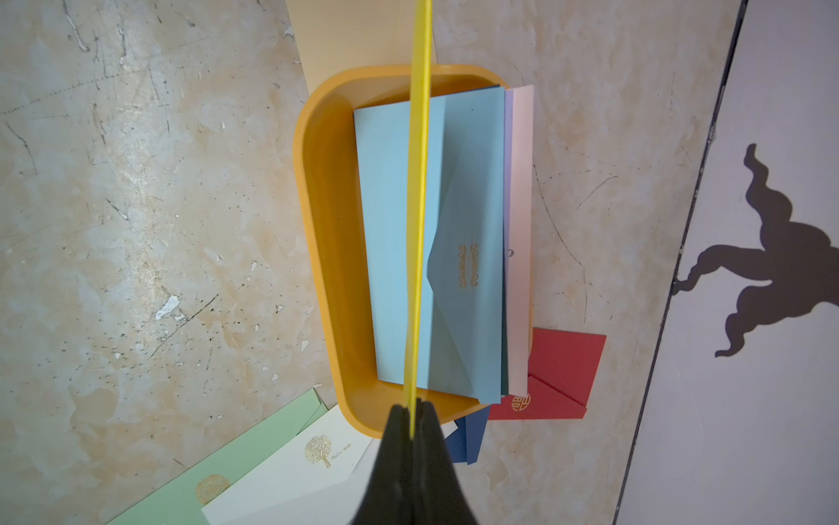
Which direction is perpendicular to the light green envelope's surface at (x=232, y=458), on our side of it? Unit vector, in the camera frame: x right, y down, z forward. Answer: [0.34, 0.23, -0.91]
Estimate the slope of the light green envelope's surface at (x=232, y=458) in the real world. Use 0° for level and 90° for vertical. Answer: 1 degree.
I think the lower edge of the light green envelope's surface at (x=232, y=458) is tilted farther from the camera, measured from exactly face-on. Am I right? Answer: Yes.
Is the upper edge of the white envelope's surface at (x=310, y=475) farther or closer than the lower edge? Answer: Closer.
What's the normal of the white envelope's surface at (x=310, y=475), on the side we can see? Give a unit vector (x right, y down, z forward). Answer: [0.33, 0.24, -0.91]
